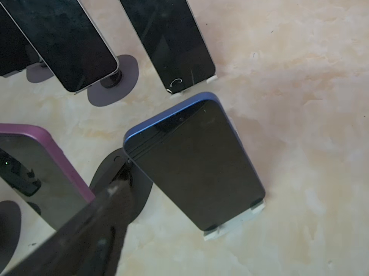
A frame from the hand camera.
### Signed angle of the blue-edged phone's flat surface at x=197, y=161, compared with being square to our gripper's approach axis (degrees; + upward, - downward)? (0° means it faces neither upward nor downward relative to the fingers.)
-5

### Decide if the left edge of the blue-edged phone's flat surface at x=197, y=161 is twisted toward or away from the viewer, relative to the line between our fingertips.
toward the viewer

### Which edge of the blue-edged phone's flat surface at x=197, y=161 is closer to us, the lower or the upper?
the upper edge

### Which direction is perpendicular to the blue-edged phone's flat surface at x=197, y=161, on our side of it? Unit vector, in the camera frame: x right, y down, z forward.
x=0.15, y=0.72, z=-0.68

